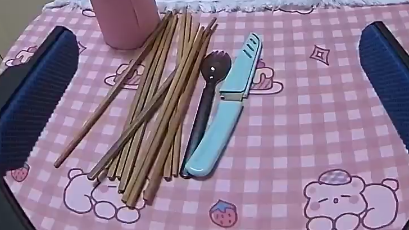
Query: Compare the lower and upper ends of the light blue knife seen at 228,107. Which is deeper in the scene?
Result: the upper end
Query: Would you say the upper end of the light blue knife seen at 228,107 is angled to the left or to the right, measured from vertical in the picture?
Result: right
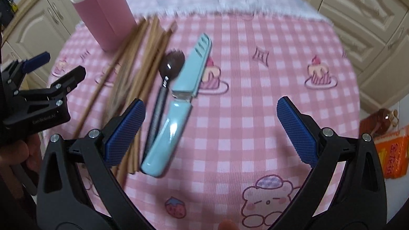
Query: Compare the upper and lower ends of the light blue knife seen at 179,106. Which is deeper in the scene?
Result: the upper end
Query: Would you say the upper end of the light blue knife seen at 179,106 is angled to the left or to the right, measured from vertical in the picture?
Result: right
